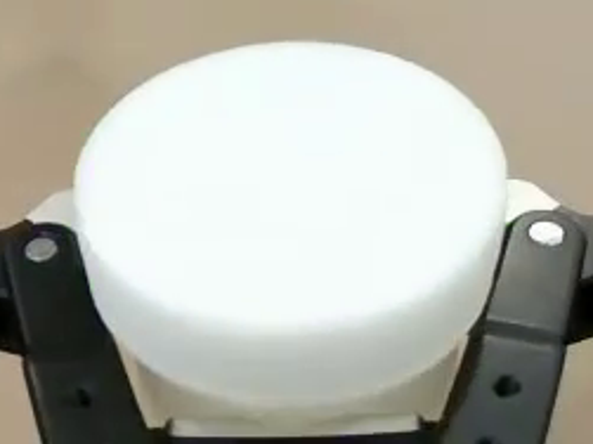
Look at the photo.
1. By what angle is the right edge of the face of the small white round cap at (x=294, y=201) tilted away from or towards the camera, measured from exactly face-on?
5 degrees towards the camera
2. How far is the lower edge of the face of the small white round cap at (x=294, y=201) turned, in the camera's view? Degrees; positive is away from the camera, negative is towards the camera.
-47
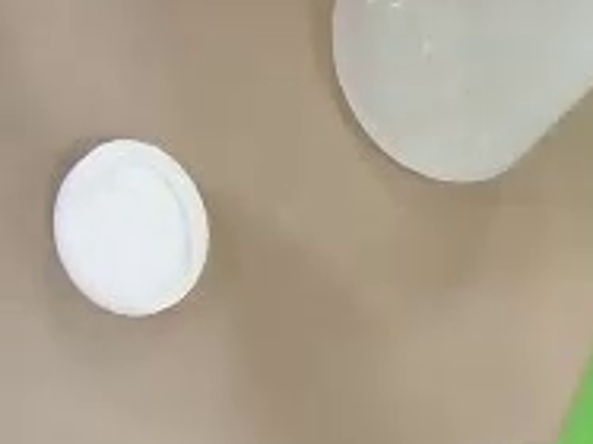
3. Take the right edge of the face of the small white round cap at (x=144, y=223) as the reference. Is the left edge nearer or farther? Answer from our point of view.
nearer
